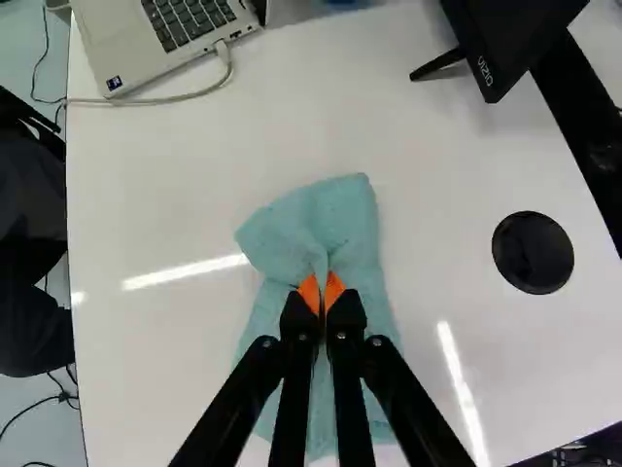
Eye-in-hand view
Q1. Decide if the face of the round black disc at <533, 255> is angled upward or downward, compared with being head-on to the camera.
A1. up

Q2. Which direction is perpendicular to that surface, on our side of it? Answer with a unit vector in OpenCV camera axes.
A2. x=-0.07, y=-0.23, z=-0.97

